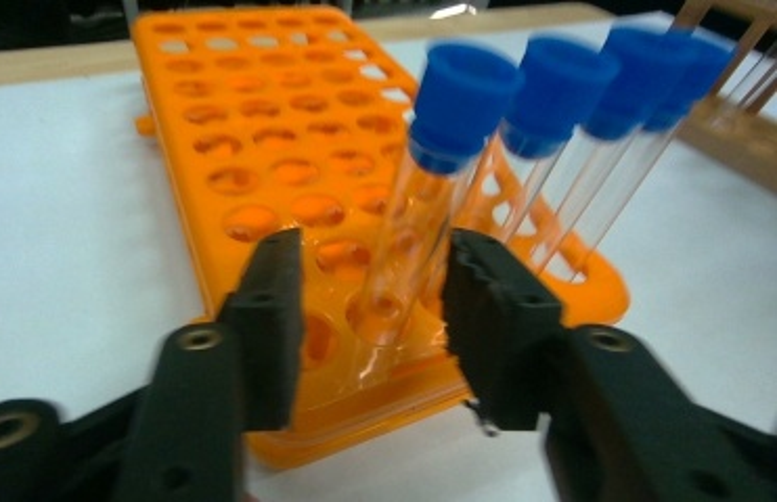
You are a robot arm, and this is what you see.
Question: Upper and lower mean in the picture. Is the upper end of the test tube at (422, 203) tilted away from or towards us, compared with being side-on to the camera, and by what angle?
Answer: towards by 45 degrees

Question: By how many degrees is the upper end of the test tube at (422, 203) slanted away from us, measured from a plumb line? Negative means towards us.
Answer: -2

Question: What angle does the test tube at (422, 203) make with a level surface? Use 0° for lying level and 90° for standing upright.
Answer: 87 degrees

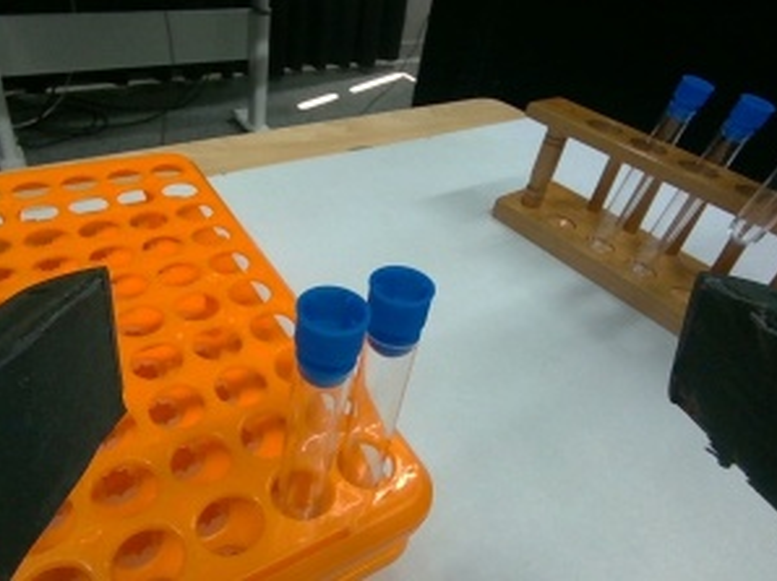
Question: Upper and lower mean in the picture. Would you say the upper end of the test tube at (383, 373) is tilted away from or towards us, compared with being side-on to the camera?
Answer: towards

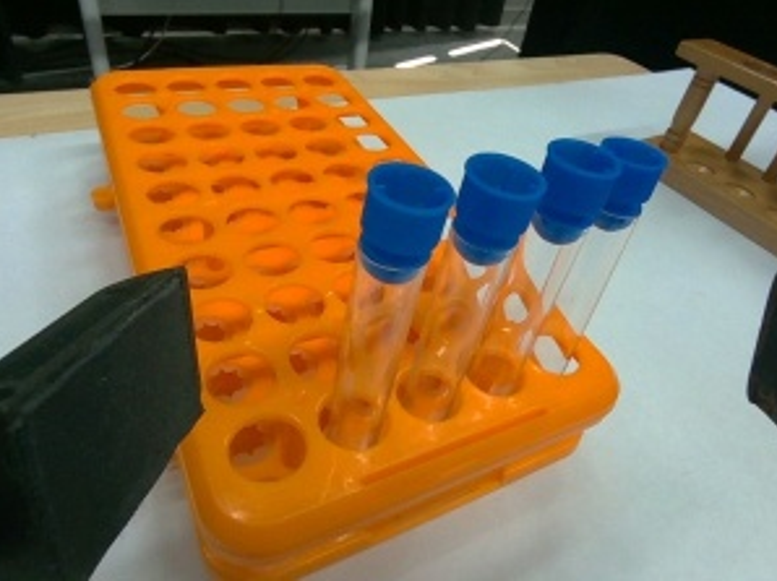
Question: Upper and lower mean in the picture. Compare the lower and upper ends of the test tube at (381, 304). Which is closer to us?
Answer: upper

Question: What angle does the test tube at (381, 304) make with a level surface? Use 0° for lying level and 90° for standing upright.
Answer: 87 degrees

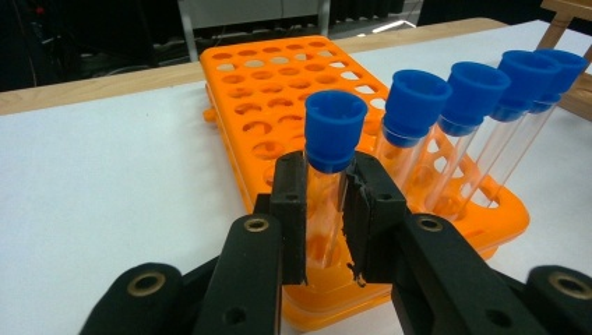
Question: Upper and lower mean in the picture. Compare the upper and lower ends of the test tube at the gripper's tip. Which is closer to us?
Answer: upper

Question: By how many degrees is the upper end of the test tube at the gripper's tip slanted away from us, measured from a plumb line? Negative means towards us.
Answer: 3

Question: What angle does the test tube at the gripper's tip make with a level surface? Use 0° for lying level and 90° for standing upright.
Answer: 86 degrees

